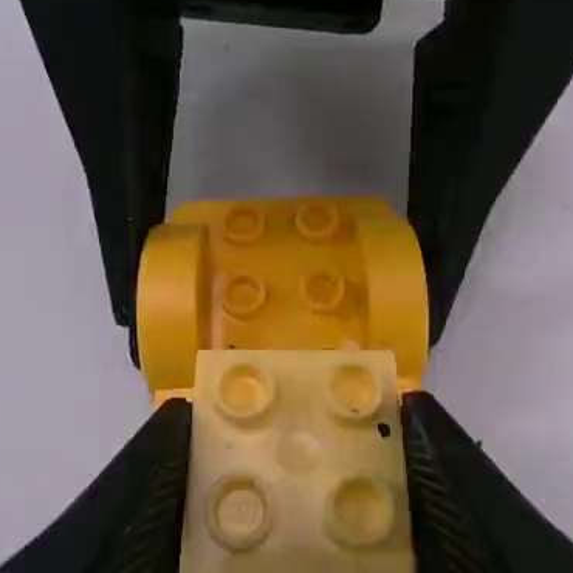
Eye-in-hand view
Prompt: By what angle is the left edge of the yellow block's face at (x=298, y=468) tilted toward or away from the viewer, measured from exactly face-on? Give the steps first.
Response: Normal (right, down, forward): (0.02, -0.44, -0.90)
Result: Toward by 2 degrees.

